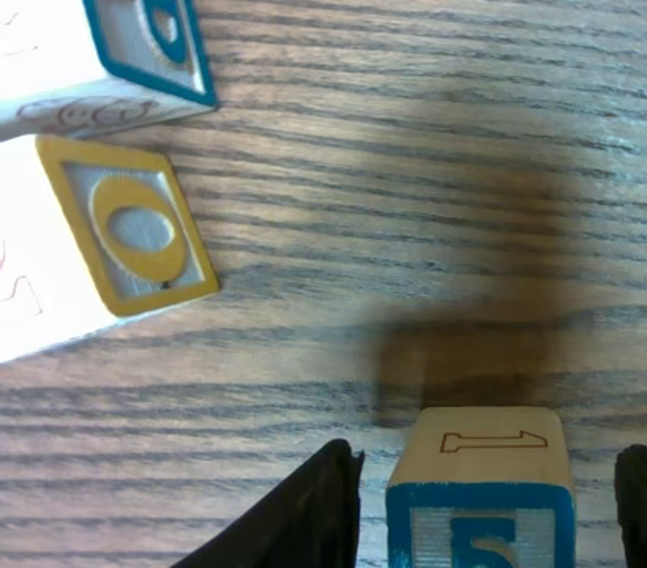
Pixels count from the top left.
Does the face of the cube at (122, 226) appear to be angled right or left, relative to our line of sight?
Right.
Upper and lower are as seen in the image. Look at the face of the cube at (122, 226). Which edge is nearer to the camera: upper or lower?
The lower edge.
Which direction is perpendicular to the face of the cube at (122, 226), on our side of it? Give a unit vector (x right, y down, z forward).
x=0.86, y=-0.30, z=-0.40
